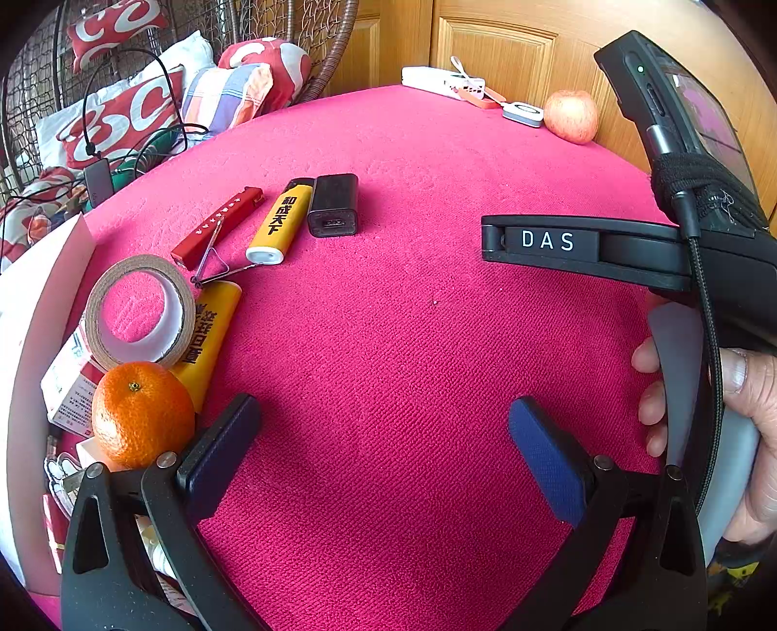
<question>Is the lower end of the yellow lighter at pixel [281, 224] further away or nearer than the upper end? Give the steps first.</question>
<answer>Ends: lower [258, 267]; upper [306, 182]
Axis, upper to lower (right, down, forward): (-0.12, 0.82, -0.55)
Result: Nearer</answer>
